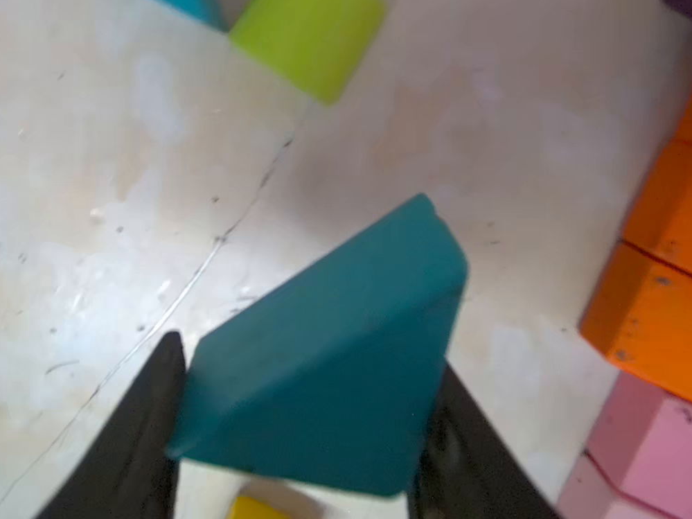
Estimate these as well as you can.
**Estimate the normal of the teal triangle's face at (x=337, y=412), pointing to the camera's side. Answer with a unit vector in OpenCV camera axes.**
(0.13, 0.46, -0.88)

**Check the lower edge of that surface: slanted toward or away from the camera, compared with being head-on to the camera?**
Away.

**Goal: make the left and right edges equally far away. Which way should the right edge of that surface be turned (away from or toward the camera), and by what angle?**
Turn it 8° toward the camera.

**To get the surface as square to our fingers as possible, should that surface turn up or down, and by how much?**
Turn it 17° down.

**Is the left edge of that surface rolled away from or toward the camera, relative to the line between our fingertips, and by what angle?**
0°.

